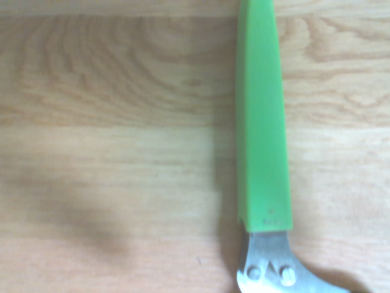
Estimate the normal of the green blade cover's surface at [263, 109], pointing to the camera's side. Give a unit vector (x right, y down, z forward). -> x=-0.02, y=-0.01, z=-1.00
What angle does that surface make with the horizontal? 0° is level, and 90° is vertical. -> 2°
